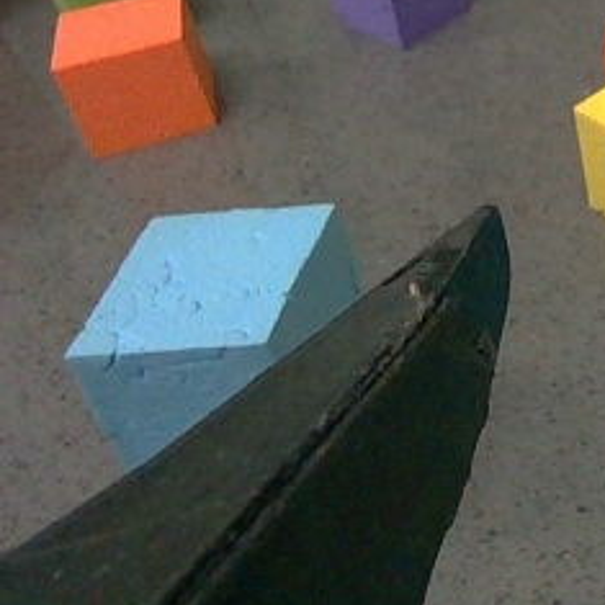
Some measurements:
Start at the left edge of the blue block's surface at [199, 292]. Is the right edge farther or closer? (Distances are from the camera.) closer
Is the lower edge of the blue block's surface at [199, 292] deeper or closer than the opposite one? closer
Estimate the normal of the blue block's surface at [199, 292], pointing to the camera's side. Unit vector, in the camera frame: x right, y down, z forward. [-0.37, -0.66, -0.66]
